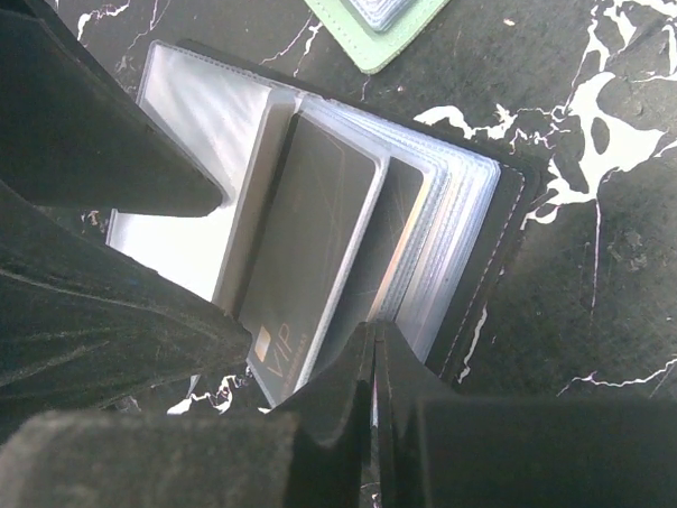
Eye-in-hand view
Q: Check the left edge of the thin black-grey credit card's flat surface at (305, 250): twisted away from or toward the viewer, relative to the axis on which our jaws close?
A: away
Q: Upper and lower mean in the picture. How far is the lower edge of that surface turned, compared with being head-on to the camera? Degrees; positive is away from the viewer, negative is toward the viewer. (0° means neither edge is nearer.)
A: -6
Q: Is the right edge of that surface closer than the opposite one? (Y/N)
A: Y
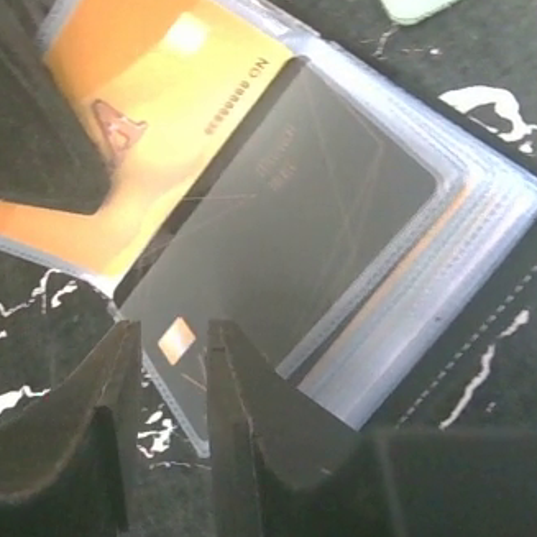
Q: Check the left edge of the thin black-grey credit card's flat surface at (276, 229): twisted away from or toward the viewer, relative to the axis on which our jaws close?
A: away
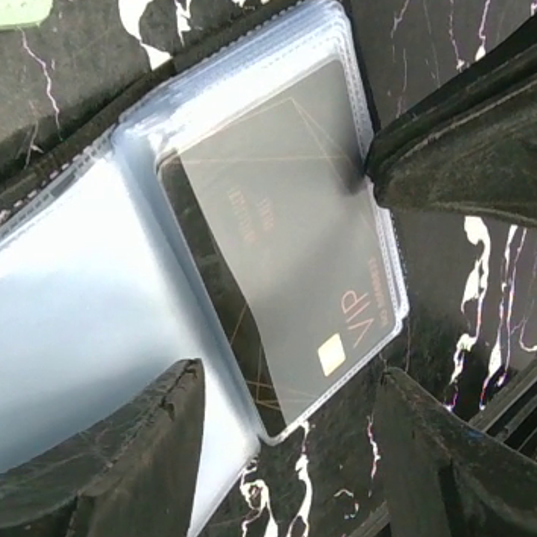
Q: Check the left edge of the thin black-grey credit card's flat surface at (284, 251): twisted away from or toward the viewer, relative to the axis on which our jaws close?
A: toward
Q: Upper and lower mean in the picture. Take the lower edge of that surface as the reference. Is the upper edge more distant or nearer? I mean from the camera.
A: nearer
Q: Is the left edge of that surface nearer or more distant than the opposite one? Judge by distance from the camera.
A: nearer
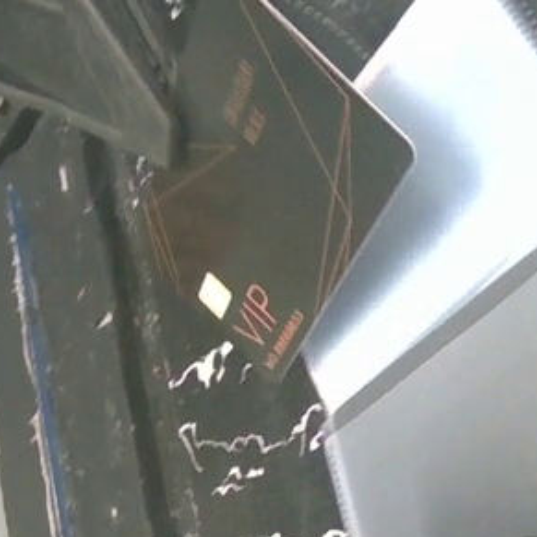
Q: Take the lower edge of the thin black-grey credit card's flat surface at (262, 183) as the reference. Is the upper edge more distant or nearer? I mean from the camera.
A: nearer
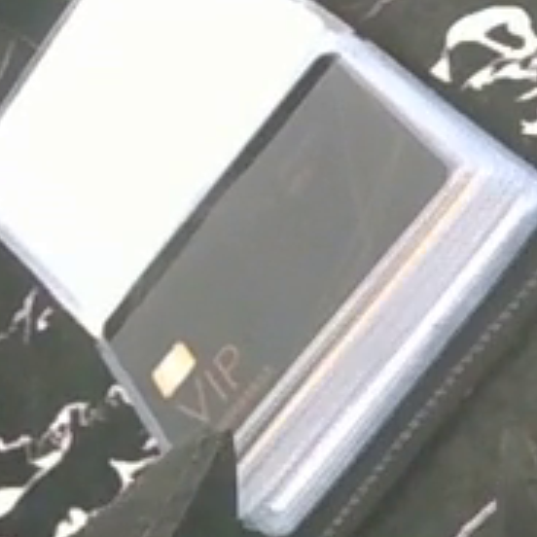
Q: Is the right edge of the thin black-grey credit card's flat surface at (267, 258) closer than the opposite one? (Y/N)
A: Y
